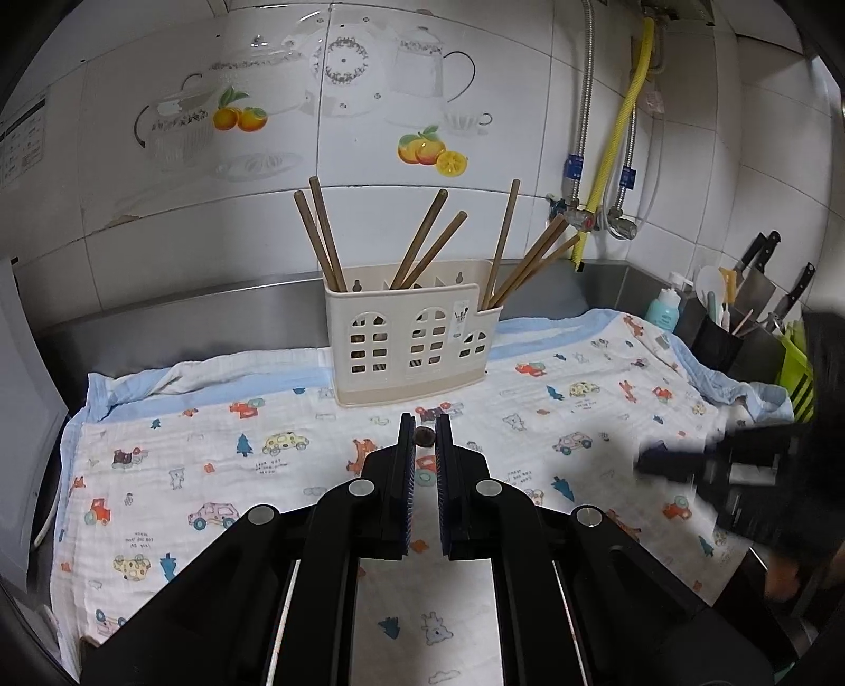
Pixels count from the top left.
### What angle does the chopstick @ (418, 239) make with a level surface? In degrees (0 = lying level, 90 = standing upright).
68°

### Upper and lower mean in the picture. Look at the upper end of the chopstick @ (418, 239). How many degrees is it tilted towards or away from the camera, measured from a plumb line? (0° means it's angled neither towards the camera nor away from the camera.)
6° towards

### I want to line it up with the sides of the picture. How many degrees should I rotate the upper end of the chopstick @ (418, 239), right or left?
Turn it 28° left

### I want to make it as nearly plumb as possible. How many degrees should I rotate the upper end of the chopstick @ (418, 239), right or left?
Turn it 21° left

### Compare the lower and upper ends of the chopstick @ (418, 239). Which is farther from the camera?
Lower

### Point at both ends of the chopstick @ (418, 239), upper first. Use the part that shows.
(445, 189) and (392, 290)

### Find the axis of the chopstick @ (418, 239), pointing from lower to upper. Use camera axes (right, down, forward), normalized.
(0.43, -0.69, -0.58)

